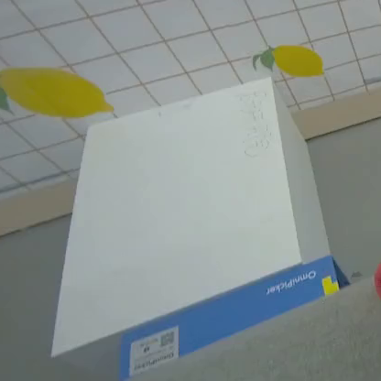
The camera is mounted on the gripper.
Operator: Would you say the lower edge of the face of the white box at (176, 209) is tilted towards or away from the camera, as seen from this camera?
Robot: Towards the camera.
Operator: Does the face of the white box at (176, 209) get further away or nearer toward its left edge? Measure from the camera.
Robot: Further away.
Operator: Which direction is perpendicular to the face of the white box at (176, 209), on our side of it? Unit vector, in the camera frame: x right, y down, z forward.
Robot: x=-0.47, y=-0.54, z=-0.70
